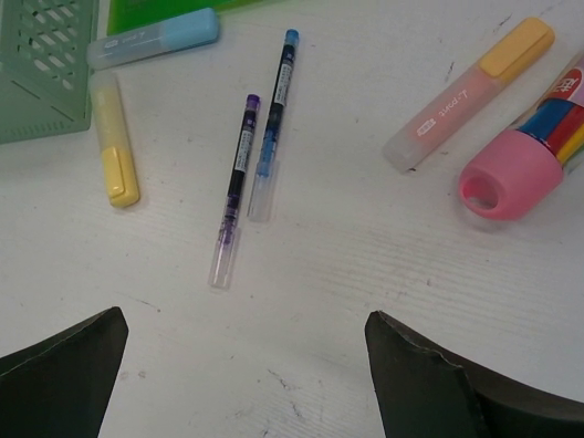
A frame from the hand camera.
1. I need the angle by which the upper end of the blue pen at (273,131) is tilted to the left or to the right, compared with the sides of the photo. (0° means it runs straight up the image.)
to the right by 11°
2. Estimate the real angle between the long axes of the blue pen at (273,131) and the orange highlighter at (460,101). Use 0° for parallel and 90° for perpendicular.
40°
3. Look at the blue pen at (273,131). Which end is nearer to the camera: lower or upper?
the lower end
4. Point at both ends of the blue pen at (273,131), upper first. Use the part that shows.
(293,29) and (255,221)
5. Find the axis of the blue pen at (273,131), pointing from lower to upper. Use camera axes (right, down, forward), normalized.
[0.18, -0.97, 0.18]
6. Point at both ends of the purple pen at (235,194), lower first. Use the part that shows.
(217,288) and (254,95)
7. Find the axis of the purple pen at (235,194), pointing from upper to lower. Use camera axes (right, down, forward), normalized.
[-0.17, 0.97, -0.17]
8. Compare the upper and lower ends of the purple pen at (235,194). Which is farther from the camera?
the upper end
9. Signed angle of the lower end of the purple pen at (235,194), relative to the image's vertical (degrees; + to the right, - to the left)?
-11
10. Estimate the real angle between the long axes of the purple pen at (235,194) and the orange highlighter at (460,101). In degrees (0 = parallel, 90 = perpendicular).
40°
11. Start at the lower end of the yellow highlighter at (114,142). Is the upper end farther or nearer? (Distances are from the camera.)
farther
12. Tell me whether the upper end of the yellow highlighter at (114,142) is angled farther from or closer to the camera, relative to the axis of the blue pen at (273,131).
farther from the camera
